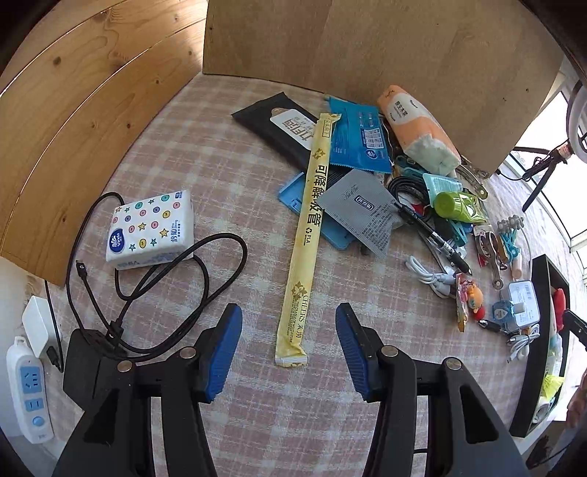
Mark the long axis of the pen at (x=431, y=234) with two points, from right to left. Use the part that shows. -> (x=471, y=275) and (x=388, y=197)
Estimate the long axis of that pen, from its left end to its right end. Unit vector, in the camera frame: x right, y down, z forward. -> (0.85, 0.52, 0.12)
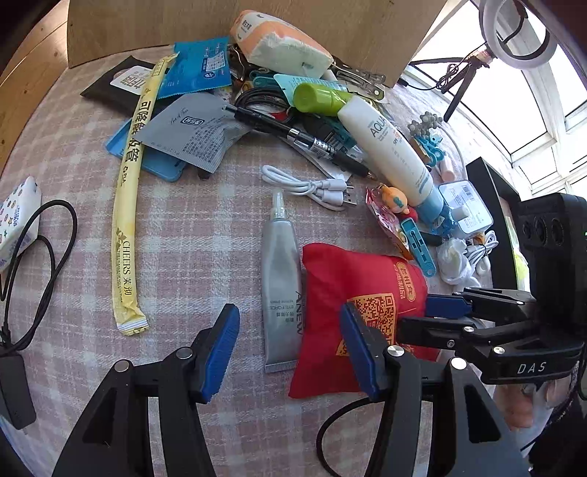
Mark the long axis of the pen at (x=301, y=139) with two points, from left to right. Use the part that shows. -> (x=223, y=108) and (x=374, y=179)
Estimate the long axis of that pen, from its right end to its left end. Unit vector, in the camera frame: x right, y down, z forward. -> (-0.88, -0.28, -0.39)
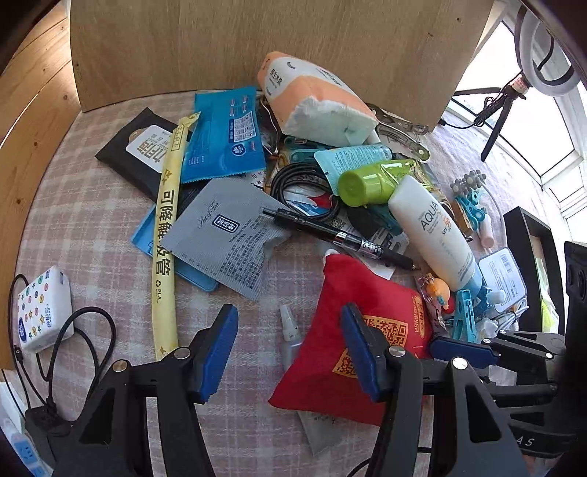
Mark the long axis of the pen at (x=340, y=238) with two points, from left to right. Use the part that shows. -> (x=260, y=209) and (x=419, y=269)
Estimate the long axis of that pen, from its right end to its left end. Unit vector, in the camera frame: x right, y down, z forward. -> (-0.92, -0.31, -0.25)
